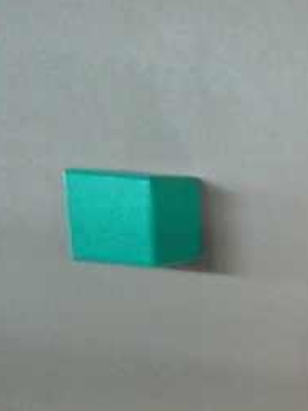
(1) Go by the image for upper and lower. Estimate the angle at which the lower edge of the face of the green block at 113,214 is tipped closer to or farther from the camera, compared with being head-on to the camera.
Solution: 4° farther
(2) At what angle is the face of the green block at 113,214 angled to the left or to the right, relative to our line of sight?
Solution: 34° left
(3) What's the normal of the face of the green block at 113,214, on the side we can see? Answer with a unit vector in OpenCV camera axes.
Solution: x=-0.52, y=0.04, z=-0.85
